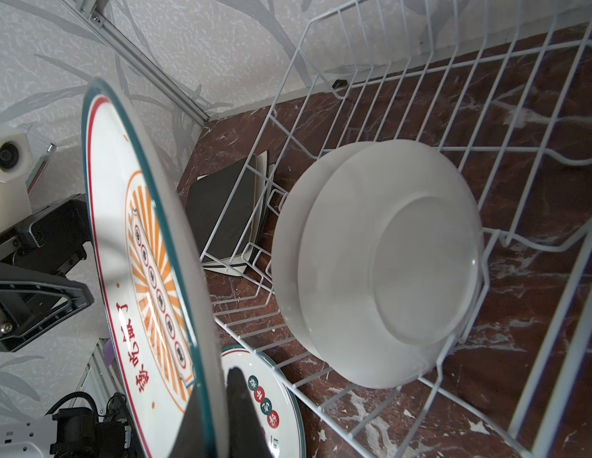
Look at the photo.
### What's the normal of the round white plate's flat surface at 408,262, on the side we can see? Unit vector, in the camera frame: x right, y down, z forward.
[0.53, 0.05, -0.84]

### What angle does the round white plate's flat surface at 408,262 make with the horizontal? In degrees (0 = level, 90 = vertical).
67 degrees.

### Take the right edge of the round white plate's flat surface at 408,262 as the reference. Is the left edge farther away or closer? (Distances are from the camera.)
Closer.

